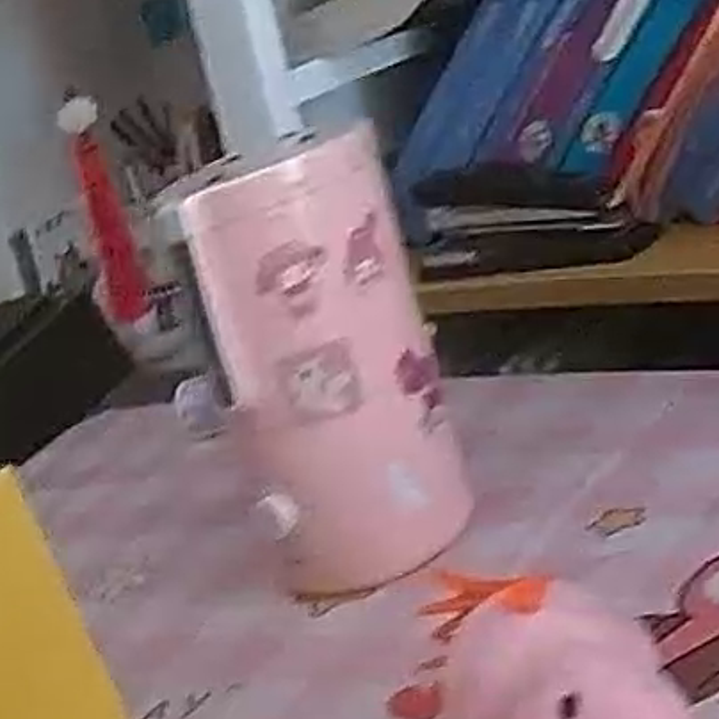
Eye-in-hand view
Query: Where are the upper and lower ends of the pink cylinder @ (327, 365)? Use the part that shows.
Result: (265, 153) and (400, 576)
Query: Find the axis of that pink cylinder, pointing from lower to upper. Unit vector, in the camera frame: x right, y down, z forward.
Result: (-0.32, -0.91, -0.28)
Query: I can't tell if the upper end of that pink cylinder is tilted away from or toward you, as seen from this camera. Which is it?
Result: Toward me.
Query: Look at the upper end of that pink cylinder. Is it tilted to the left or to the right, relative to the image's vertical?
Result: To the left.
